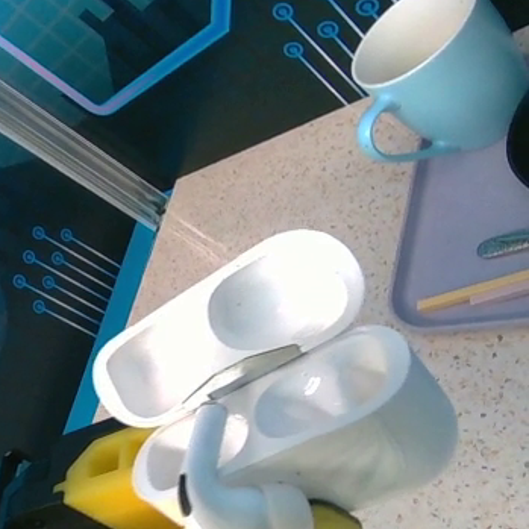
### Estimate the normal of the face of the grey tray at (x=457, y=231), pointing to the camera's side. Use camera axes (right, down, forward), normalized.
[-0.63, -0.47, -0.62]

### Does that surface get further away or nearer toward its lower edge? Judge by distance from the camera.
nearer

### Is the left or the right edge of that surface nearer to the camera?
the right edge

